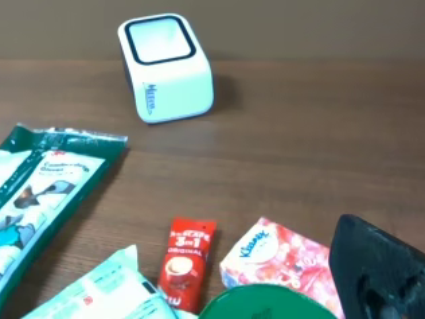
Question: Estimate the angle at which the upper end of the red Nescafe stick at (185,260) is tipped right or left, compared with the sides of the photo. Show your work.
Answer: Ends: upper (194,216); lower (176,308)
Result: 11 deg right.

